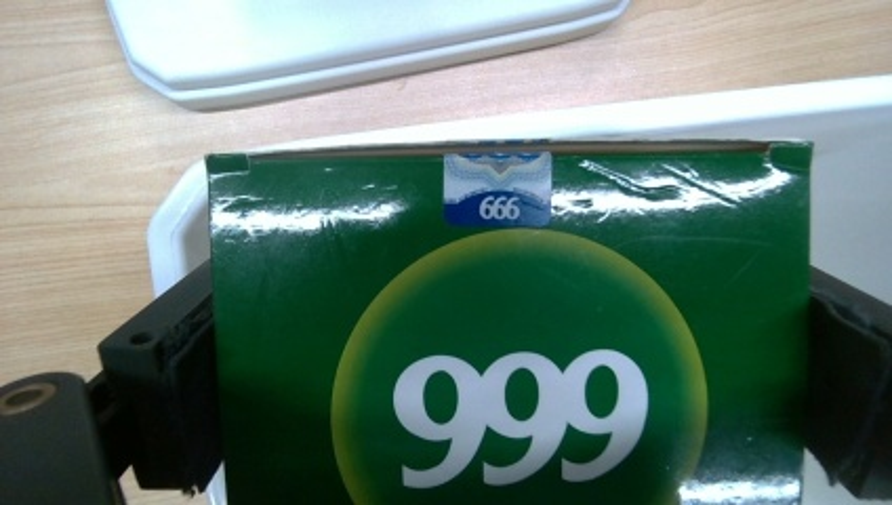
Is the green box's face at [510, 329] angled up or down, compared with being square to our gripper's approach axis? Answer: Up.
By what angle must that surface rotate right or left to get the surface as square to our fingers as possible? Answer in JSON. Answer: {"turn": "left", "degrees": 2}
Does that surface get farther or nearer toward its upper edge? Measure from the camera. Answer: Nearer.
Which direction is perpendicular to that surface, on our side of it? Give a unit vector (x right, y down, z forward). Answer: x=0.03, y=0.08, z=-1.00
